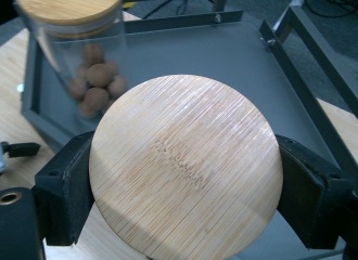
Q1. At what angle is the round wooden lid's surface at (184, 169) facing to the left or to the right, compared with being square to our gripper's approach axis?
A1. 0°

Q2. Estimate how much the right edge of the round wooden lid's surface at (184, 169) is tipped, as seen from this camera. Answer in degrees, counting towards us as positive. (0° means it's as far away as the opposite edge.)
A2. -7

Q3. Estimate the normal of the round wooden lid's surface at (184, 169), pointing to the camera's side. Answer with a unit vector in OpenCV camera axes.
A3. x=0.09, y=-0.19, z=-0.98

